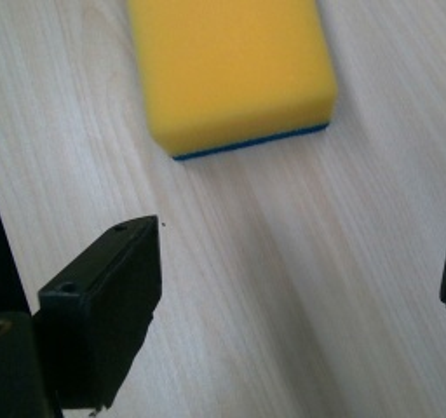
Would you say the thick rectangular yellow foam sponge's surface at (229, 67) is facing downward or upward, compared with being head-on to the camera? up
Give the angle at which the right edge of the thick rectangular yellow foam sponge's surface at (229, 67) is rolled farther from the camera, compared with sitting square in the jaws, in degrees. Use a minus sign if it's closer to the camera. -3
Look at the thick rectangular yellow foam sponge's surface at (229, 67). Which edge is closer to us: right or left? right
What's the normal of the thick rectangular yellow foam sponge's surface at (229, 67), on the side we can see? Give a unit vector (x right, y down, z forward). [-0.15, -0.12, -0.98]
